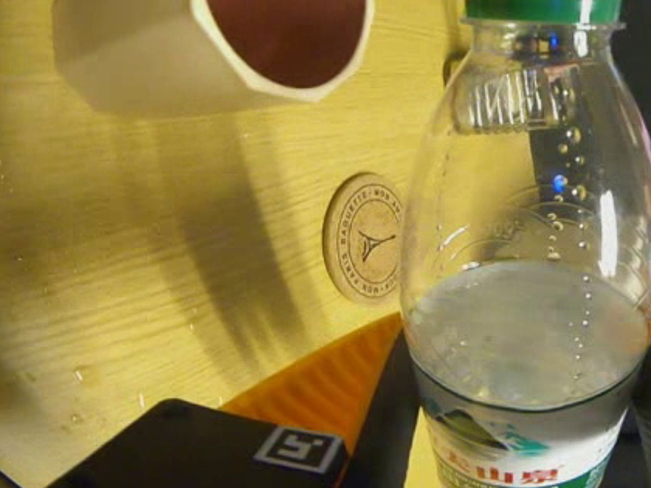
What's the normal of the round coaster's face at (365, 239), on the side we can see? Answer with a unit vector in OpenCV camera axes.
[0.68, -0.09, -0.73]
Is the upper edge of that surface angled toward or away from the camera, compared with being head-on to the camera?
away
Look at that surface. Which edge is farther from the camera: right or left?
right
